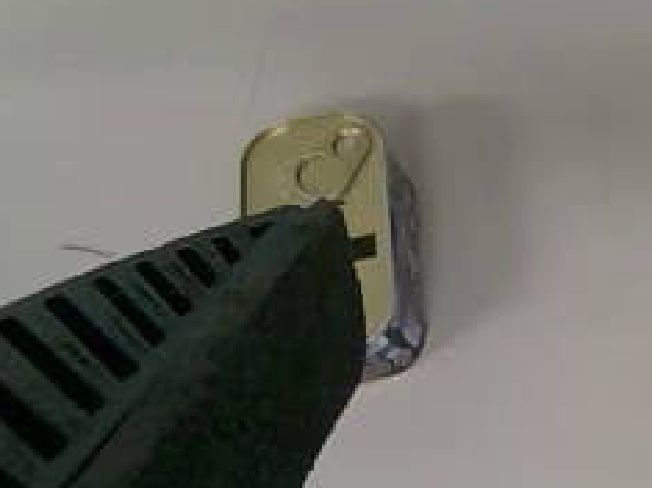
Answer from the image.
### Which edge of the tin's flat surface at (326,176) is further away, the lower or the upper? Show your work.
Normal (right, down, forward): [-0.45, -0.23, -0.86]
Result: upper

